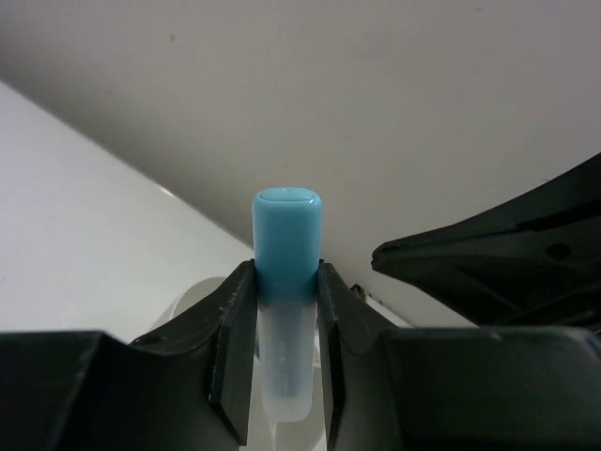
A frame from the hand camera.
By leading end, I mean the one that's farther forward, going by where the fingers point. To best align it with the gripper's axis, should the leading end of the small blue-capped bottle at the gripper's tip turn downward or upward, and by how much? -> turn it 68° downward
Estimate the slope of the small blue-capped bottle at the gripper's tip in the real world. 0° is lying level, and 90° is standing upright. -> 50°
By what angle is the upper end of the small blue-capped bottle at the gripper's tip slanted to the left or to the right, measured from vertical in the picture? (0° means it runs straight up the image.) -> 0°
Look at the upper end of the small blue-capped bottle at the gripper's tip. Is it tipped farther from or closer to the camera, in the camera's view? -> closer to the camera
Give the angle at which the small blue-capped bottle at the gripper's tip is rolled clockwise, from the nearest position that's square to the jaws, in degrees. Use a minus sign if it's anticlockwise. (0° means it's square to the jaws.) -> 2
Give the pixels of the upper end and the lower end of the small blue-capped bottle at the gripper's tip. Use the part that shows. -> 284,188 and 285,421
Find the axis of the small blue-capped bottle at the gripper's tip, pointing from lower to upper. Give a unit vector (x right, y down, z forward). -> x=0.02, y=-0.88, z=-0.47
